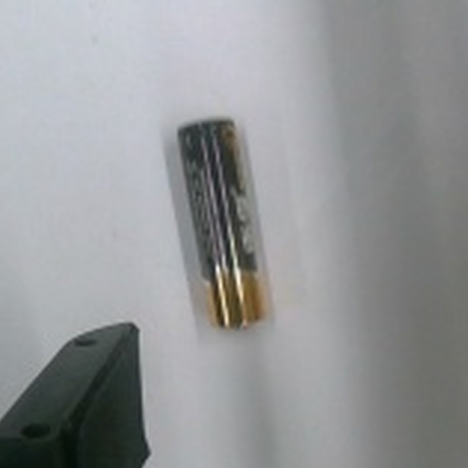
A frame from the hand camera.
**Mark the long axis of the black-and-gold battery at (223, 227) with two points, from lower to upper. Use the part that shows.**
(239, 328) and (207, 121)

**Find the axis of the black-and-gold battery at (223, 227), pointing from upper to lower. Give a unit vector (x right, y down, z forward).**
x=0.15, y=0.99, z=0.01

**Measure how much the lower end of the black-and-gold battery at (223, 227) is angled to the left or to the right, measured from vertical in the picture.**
to the right by 9°

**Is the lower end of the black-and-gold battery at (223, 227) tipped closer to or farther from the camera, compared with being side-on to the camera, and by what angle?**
0°

